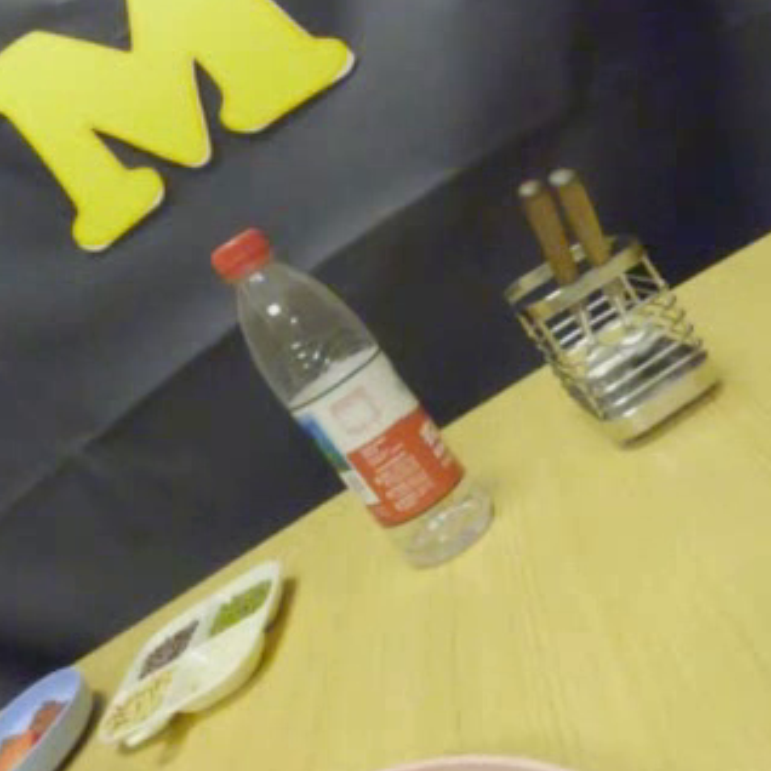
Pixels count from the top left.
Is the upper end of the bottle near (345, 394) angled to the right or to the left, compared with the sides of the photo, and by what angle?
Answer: 37° left
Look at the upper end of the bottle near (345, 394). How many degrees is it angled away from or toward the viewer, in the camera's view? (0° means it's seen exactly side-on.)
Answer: 4° toward
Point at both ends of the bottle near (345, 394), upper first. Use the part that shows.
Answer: (230, 239) and (462, 550)
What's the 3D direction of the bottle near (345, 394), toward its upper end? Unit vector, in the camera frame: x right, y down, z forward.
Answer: x=-0.54, y=-0.84, z=-0.08
